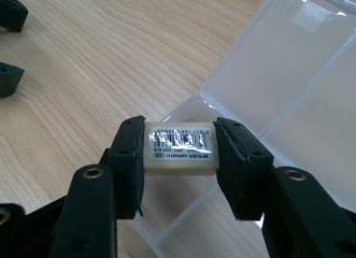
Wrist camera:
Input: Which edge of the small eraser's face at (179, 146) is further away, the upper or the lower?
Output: The upper edge
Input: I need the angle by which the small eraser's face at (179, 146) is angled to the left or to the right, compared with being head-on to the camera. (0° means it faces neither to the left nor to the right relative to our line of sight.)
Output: To the right by 4°
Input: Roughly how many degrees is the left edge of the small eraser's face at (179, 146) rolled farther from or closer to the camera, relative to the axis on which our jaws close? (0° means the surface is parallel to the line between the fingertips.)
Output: 0°
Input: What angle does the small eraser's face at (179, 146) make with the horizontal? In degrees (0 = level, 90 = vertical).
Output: 1°
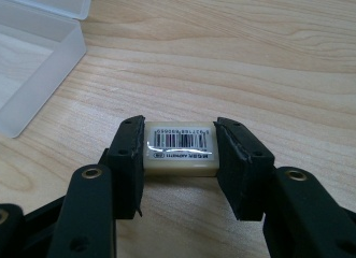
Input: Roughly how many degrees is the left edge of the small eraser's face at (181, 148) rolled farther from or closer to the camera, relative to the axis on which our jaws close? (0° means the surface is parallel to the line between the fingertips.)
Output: 0°
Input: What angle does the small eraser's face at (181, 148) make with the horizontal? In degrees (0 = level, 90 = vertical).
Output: 7°
